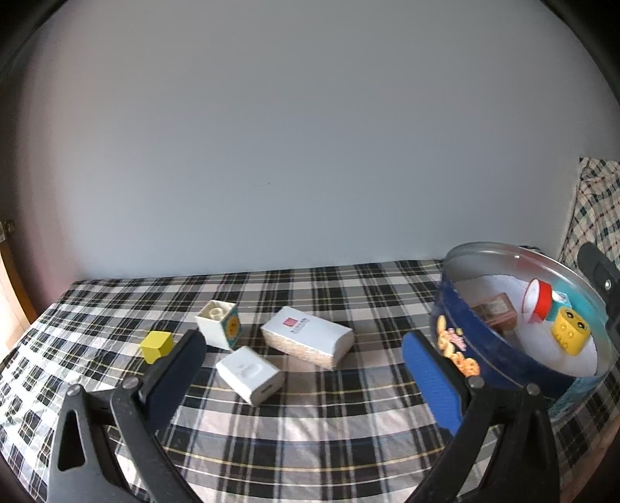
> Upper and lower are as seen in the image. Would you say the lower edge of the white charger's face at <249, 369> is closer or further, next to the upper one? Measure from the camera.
Closer.
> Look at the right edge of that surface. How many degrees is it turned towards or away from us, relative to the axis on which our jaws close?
Towards us by 4°.
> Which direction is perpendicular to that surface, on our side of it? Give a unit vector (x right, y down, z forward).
(-0.04, -0.92, -0.39)
